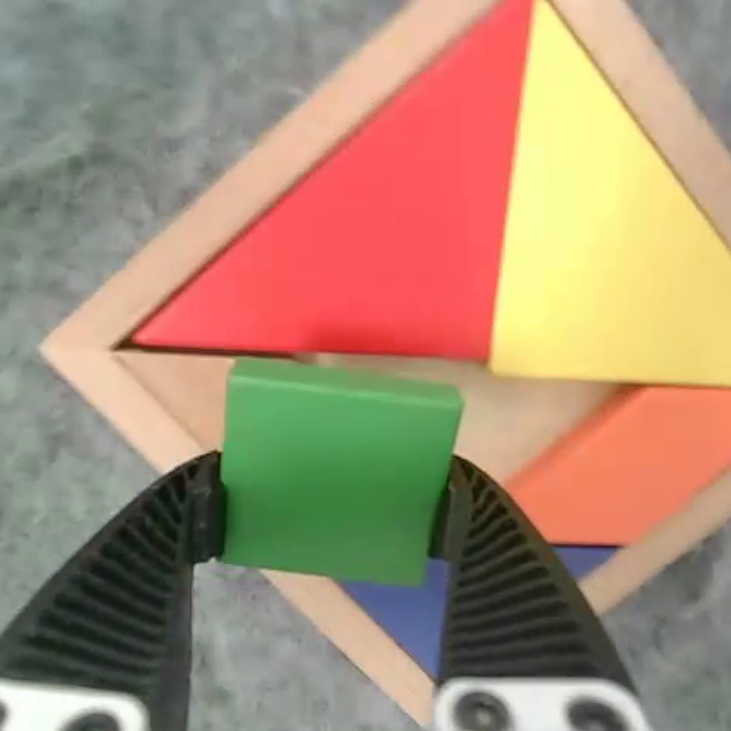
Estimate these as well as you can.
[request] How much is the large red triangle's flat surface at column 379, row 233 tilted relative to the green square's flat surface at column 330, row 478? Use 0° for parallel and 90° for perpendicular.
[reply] 6 deg.
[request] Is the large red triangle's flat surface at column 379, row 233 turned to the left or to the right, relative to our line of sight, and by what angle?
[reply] 6 deg right.
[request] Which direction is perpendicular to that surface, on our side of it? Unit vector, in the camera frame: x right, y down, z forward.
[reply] (0.08, 0.23, -0.97)
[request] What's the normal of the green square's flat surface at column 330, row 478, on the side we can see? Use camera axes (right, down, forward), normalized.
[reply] (0.04, 0.32, -0.95)
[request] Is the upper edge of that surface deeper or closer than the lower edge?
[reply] Closer.
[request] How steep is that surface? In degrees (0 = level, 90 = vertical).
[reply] 6 deg.
